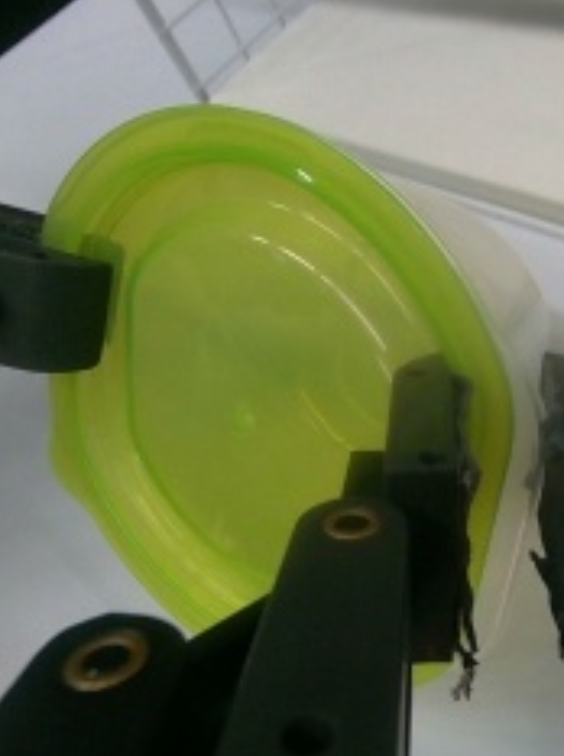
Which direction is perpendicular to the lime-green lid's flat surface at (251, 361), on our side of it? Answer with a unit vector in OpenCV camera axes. (-0.43, 0.13, -0.89)
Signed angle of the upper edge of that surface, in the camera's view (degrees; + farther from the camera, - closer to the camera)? -7
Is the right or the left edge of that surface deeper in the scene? Left.
